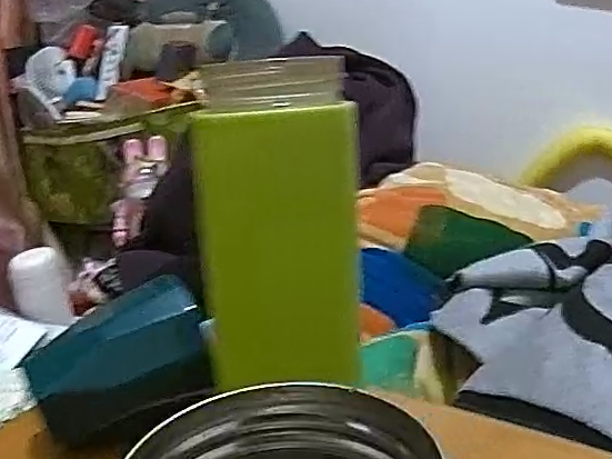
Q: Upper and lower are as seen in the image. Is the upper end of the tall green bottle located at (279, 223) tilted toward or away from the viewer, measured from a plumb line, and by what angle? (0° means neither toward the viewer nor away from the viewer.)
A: Away by 1 degree
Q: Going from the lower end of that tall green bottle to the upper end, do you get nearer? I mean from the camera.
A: Yep
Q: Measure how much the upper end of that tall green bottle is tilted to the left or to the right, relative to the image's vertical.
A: Left by 5 degrees
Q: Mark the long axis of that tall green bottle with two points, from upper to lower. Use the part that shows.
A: (266, 59) and (292, 388)
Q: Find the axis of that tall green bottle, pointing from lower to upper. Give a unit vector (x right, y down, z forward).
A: [-0.06, -0.97, -0.23]
